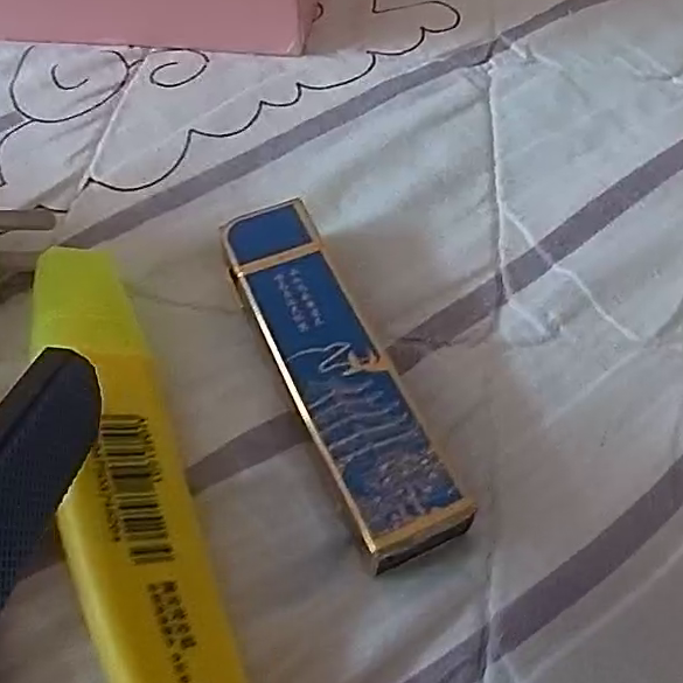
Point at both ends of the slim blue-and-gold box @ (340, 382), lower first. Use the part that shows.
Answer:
(432, 548) and (254, 211)
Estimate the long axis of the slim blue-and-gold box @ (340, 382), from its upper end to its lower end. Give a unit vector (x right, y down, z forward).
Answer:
(0.41, 0.78, -0.47)
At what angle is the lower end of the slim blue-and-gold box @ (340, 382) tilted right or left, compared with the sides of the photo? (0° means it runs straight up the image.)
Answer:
28 degrees right
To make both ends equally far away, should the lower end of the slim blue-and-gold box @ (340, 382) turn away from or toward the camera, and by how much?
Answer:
turn it 27 degrees away from the camera
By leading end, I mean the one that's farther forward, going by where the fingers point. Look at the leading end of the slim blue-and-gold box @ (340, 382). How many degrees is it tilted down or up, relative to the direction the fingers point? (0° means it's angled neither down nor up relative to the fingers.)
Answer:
31 degrees up
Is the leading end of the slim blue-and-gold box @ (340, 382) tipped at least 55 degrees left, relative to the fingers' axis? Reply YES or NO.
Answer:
NO
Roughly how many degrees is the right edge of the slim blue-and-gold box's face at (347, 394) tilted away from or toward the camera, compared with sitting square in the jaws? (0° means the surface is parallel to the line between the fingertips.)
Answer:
2 degrees away
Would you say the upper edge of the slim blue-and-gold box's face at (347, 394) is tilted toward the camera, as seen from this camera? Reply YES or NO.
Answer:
NO
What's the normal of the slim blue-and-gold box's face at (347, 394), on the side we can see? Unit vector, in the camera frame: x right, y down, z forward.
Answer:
(-0.01, -0.51, -0.86)
